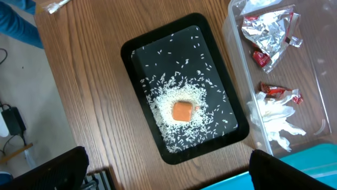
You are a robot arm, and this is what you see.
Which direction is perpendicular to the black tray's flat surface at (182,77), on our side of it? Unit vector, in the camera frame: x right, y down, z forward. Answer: x=-0.08, y=0.03, z=-1.00
